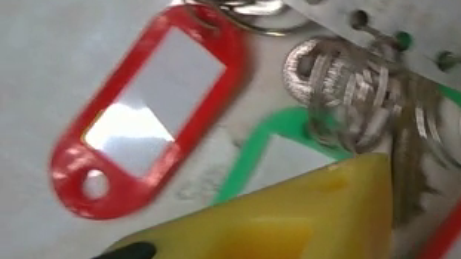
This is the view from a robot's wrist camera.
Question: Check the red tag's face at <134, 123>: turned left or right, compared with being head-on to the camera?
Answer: left

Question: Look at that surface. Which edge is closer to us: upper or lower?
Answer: upper

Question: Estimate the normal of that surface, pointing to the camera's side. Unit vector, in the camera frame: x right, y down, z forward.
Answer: x=-0.29, y=0.20, z=-0.94

